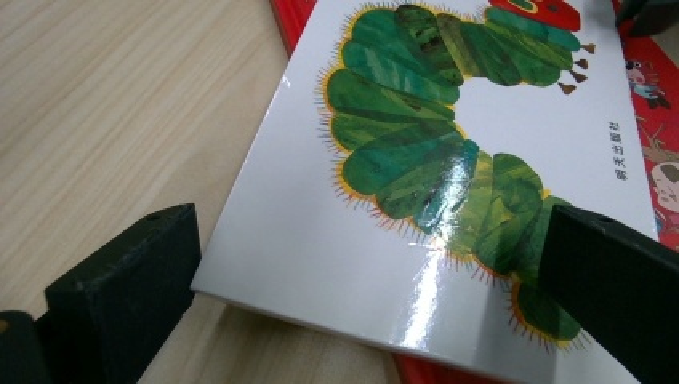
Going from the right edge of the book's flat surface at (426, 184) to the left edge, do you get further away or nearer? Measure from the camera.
nearer
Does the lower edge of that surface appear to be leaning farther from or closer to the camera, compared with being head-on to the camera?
closer to the camera
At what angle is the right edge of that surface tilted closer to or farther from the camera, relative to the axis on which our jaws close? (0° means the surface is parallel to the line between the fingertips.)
8° farther from the camera
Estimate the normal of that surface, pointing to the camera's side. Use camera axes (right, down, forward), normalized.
[0.14, -0.43, -0.89]
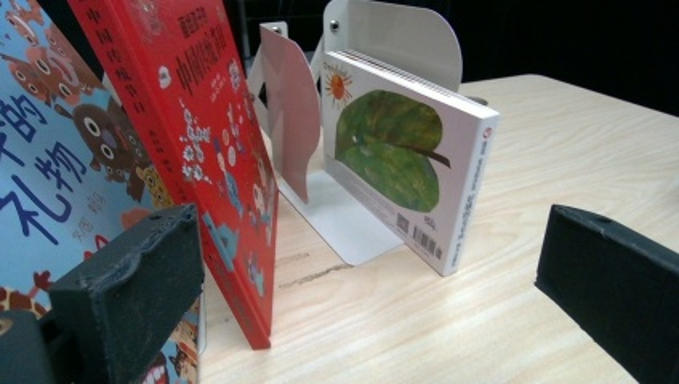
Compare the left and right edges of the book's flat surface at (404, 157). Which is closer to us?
the right edge
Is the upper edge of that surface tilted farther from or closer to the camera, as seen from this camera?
closer to the camera
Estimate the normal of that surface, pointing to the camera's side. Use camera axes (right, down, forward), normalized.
[-0.85, 0.31, -0.42]
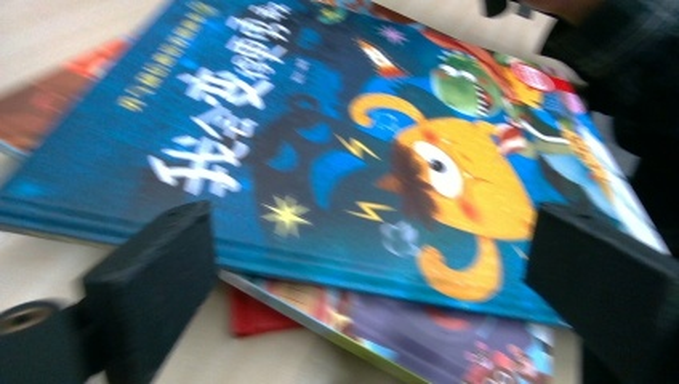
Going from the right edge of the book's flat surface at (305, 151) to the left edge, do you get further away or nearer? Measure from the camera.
nearer
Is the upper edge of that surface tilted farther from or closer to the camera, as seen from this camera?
farther from the camera
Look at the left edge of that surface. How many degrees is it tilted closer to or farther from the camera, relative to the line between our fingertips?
13° closer to the camera
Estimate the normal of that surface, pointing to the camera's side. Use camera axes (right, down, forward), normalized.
[0.22, -0.59, -0.78]
